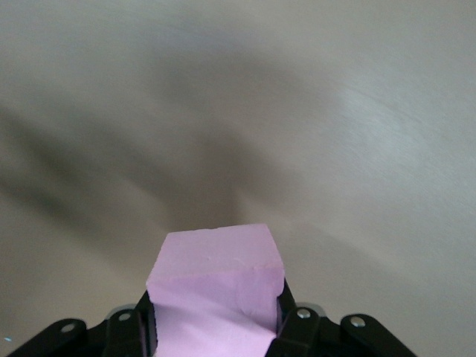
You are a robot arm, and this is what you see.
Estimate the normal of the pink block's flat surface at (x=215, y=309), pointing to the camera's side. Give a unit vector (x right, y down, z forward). [0.06, 0.20, -0.98]
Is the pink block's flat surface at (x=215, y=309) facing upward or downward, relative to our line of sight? Downward
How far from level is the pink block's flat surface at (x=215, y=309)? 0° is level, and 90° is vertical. 15°
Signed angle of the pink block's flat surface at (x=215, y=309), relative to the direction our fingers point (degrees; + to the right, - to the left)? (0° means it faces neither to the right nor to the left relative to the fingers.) 3
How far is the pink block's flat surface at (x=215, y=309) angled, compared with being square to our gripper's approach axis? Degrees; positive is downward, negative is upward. 5
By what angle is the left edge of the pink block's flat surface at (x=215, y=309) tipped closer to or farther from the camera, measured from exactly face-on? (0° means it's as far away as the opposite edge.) 0°
